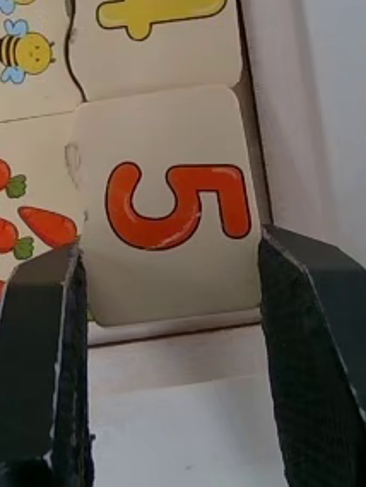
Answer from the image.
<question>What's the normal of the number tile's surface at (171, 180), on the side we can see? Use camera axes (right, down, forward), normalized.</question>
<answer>(-0.01, -0.14, -0.99)</answer>
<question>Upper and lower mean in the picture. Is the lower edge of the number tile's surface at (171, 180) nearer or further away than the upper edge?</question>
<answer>nearer</answer>
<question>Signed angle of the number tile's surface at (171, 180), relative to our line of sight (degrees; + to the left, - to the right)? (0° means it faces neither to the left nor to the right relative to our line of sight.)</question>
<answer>1</answer>
